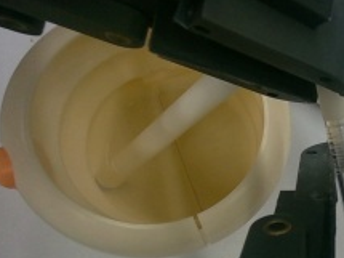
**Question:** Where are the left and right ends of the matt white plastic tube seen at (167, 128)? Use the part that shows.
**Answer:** (100, 184) and (227, 77)

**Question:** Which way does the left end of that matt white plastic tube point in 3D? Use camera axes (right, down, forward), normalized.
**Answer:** (-0.46, 0.41, 0.79)

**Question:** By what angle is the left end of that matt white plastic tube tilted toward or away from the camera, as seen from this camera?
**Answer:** away from the camera by 56 degrees

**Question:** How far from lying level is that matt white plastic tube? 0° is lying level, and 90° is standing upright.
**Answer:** 52 degrees

